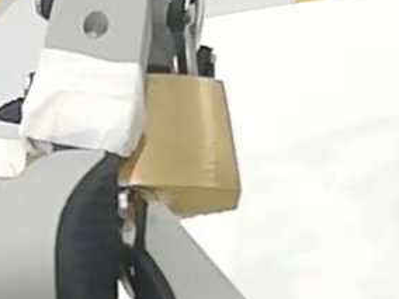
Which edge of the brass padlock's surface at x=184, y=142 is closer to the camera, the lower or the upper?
The lower edge
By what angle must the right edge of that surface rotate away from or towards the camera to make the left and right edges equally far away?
Turn it 22° towards the camera
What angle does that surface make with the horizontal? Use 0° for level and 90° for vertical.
41°
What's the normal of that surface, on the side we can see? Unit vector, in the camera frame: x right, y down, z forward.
[0.33, -0.51, -0.79]
